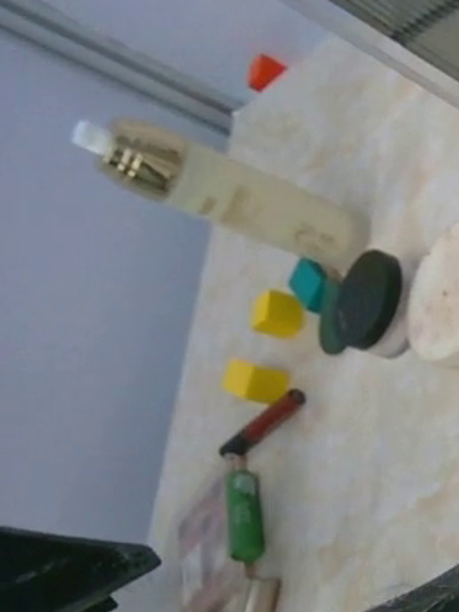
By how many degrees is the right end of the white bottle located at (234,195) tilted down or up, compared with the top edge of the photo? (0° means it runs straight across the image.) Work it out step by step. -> Ends: right (362,248); left (75,129)
Result: 22 degrees down.
